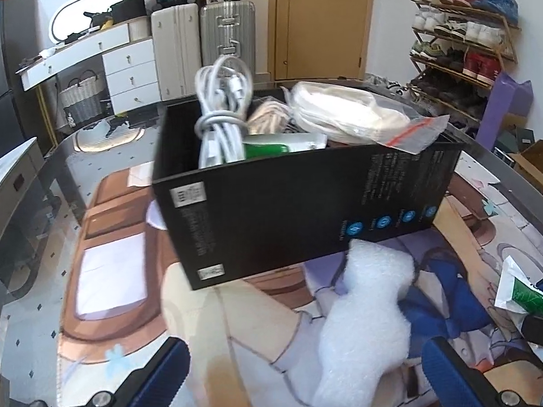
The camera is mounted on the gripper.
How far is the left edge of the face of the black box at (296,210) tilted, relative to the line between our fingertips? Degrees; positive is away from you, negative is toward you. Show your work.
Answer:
Normal (right, down, forward): x=0.29, y=0.57, z=-0.77
Line between the fingertips: x=0.99, y=0.00, z=-0.11
Result: -22
